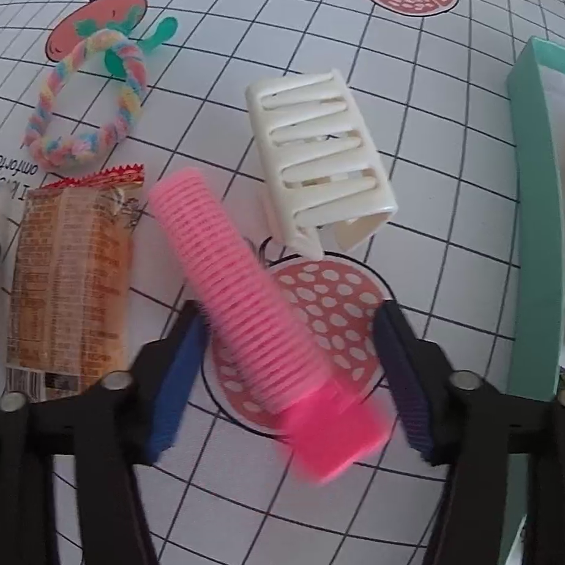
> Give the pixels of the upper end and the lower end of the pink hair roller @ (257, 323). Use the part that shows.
(170, 174) and (354, 465)
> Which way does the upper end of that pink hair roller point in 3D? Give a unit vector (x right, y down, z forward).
[-0.54, -0.84, 0.12]
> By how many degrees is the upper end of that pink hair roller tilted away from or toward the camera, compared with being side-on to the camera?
Away from the camera by 4 deg
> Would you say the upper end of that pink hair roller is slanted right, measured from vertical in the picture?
No
